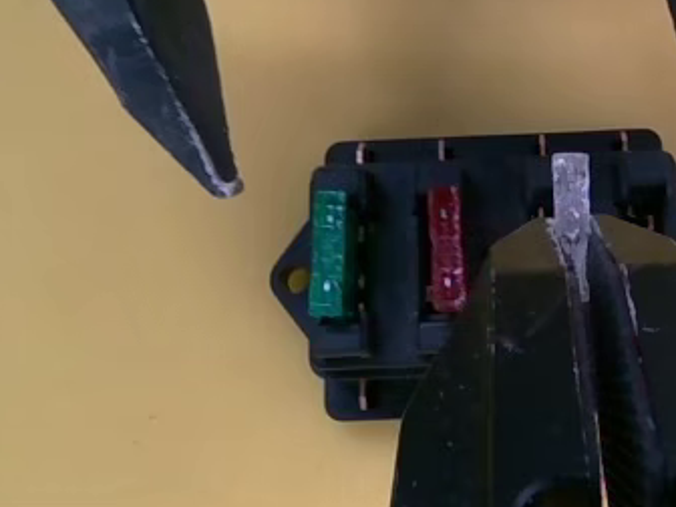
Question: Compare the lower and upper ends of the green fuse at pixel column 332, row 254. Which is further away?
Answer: upper

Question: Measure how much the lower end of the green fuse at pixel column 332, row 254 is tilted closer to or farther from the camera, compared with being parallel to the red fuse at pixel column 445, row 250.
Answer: closer by 1°

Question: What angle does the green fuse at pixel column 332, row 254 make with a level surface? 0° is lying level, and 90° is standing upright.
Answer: 1°

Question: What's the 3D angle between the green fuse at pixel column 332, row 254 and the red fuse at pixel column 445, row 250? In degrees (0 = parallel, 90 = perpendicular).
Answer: 1°

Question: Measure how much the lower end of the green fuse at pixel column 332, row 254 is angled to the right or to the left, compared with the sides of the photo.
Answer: right by 1°

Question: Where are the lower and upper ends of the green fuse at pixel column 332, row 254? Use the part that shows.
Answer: column 333, row 319 and column 332, row 189

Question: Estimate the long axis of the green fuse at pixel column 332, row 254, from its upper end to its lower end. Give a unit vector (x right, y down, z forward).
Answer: x=0.02, y=0.99, z=-0.15

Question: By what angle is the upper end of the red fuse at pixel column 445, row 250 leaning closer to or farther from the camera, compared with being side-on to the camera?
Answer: farther by 7°

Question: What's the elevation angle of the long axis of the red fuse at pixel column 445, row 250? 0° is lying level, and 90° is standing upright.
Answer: 1°

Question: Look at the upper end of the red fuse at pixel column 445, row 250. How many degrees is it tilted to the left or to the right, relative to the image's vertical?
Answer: left by 2°

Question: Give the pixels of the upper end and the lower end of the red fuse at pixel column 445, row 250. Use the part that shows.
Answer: column 443, row 187 and column 448, row 313

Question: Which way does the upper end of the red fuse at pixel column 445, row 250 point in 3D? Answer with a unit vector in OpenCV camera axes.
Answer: x=-0.02, y=-0.99, z=0.12

